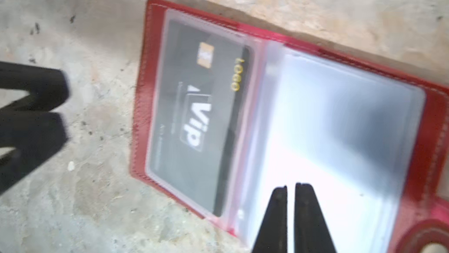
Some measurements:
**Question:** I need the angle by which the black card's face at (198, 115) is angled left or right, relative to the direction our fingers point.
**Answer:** left by 28°

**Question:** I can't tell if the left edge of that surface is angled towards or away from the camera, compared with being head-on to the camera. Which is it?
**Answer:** away

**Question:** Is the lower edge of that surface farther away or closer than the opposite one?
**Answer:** farther away

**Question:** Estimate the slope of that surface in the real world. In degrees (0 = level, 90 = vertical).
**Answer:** 1°

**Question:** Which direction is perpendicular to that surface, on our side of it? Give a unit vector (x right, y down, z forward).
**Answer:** (-0.61, 0.28, -0.74)

